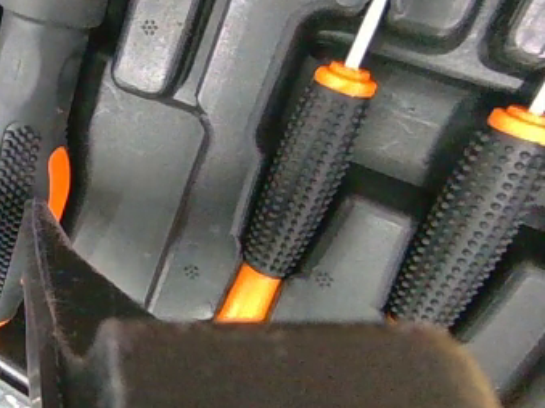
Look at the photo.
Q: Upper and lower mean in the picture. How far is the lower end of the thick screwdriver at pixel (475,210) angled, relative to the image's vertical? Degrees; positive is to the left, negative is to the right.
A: 29
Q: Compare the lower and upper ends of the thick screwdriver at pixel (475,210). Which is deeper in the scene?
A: lower
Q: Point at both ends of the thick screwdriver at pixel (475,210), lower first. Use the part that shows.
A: (411,326) and (543,85)
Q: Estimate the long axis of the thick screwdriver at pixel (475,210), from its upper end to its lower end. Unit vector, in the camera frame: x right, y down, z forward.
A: (-0.34, 0.86, 0.37)
